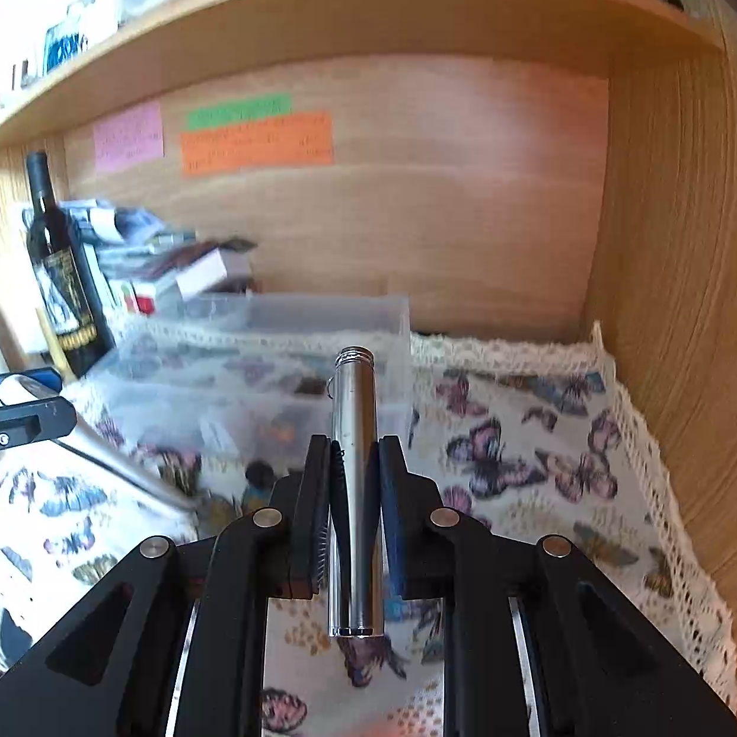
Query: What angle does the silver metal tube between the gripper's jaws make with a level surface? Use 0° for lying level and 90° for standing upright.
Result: 11 degrees
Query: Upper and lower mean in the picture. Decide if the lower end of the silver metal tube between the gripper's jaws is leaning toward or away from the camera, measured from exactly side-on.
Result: Toward
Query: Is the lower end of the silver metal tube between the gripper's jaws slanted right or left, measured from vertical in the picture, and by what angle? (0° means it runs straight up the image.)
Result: 0 degrees
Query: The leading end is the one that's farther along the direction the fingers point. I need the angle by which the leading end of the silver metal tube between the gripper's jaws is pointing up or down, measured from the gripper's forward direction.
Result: 30 degrees up
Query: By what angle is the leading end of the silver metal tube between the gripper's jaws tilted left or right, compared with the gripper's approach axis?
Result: 0 degrees
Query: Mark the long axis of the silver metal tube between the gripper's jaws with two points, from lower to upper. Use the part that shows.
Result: (355, 636) and (355, 347)
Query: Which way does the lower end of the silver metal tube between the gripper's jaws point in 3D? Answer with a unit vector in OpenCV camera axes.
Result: [0.03, 0.73, -0.69]
